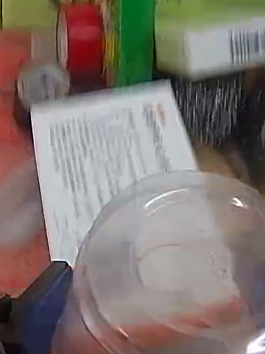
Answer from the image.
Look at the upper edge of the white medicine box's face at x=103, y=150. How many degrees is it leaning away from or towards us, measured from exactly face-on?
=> away from us by 35°
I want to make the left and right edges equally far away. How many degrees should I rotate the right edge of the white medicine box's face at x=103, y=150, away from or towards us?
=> turn it away from us by 6°
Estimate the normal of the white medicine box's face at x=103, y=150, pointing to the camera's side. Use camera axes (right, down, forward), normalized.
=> x=-0.04, y=-0.54, z=-0.84
